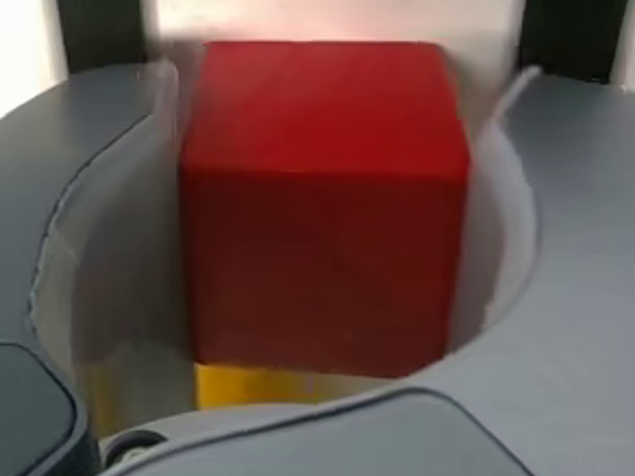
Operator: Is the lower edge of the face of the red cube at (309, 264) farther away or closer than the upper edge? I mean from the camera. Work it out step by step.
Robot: Normal (right, down, forward): x=-0.06, y=0.52, z=-0.85
Result: Farther away.
